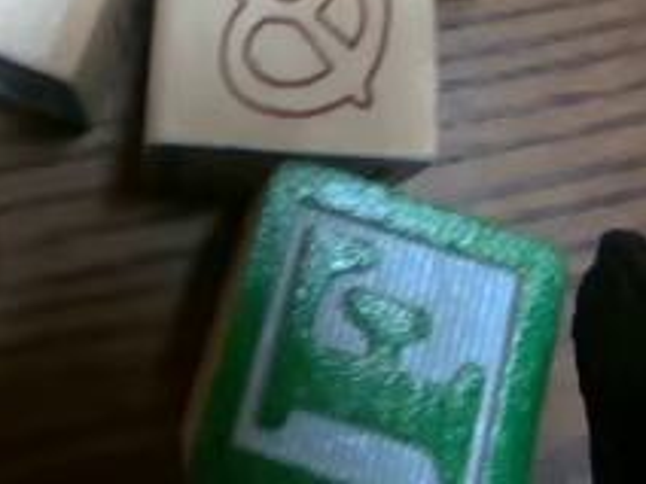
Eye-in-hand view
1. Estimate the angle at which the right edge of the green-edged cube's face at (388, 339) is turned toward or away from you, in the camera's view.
11° away.
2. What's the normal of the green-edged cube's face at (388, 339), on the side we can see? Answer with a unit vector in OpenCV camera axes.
[0.12, -0.06, -0.99]
